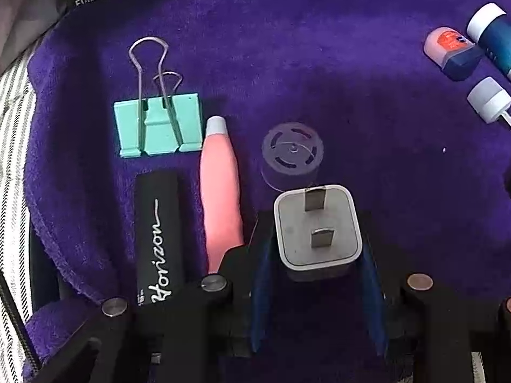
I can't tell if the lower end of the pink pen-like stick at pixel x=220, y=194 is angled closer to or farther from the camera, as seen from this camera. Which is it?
Closer to the camera.
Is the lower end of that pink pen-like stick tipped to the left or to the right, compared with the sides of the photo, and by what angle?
3° to the right.
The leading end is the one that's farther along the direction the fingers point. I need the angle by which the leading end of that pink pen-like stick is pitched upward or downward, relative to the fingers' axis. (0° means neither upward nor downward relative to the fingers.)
43° upward.
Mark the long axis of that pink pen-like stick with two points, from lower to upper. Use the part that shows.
x=225, y=272 and x=218, y=116
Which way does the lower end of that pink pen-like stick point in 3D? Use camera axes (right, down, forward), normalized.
[0.08, 0.92, -0.38]
